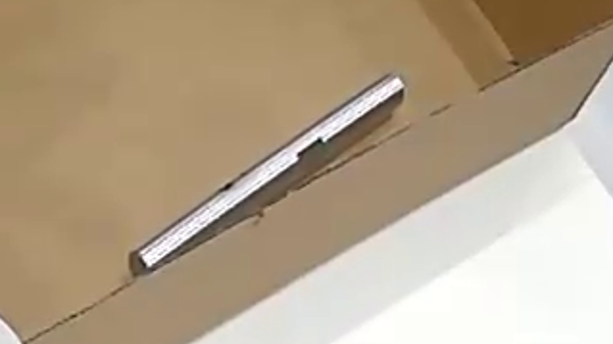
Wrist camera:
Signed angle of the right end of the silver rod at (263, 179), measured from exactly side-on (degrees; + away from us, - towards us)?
37
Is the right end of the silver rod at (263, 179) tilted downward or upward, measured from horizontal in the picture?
upward
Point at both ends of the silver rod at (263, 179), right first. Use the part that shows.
(406, 83) and (133, 270)
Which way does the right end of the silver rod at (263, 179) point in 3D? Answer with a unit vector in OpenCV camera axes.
x=0.68, y=-0.40, z=0.61
